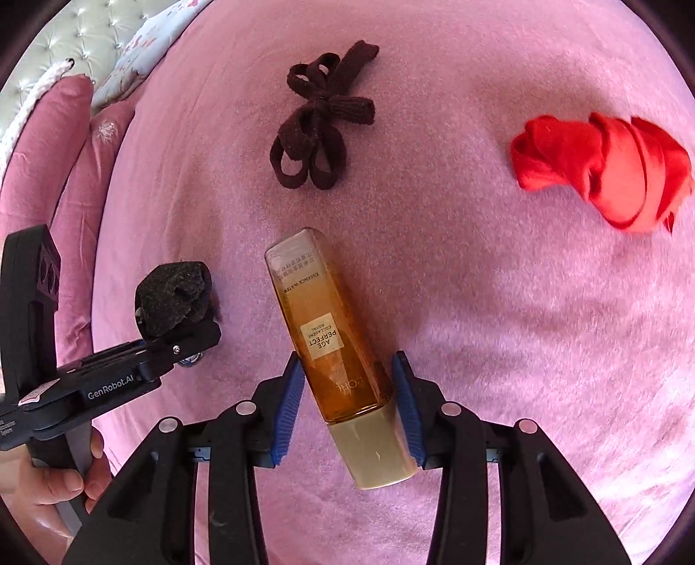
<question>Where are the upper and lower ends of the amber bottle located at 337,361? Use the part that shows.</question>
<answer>290,233 and 390,485</answer>
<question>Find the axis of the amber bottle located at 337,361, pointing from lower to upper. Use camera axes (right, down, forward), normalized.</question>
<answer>(-0.37, -0.88, 0.29)</answer>
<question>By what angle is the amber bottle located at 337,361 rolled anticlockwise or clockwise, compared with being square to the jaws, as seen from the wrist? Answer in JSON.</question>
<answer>{"direction": "anticlockwise", "degrees": 25}</answer>
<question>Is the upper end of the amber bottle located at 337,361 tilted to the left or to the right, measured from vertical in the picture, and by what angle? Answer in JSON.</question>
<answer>{"direction": "left", "degrees": 22}</answer>
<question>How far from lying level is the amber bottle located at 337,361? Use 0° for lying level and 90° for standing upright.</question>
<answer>4°.</answer>
